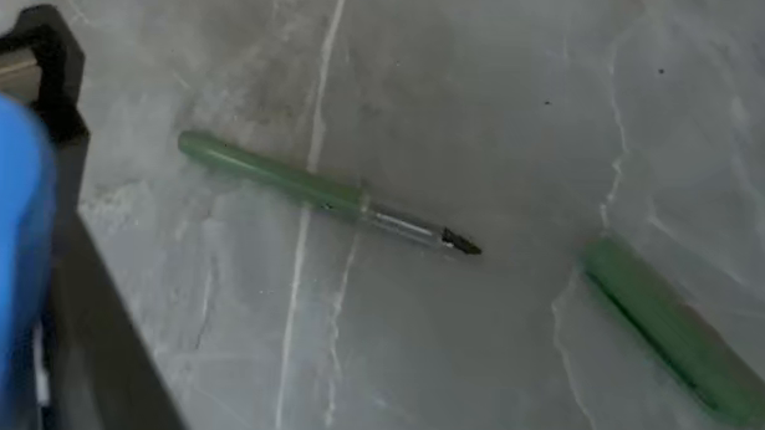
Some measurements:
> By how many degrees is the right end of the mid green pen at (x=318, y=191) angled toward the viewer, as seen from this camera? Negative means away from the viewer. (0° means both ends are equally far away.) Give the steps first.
Ends: right (x=480, y=253); left (x=178, y=138)
Axis, left to right (right, down, forward): (0.96, 0.26, -0.06)
Result: 7
